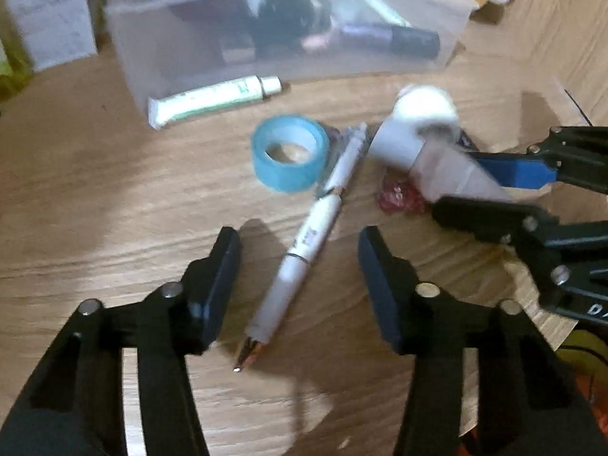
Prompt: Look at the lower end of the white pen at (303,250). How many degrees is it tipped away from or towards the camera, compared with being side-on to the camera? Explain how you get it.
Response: Ends: lower (236,371); upper (365,124)
Axis, upper to lower (right, down, forward): (-0.43, 0.81, -0.39)
Result: towards by 24 degrees

